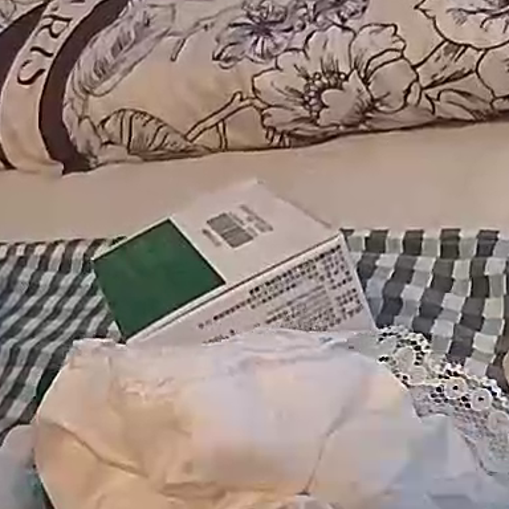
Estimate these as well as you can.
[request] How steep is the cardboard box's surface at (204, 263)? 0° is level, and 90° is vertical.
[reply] 6 deg.
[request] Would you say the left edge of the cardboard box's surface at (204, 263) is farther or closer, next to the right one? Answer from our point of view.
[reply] Farther.
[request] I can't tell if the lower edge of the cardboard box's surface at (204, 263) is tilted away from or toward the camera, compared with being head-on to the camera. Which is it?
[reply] Toward the camera.
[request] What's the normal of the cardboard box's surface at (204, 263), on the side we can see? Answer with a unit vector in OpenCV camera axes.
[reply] [-0.37, -0.84, -0.40]
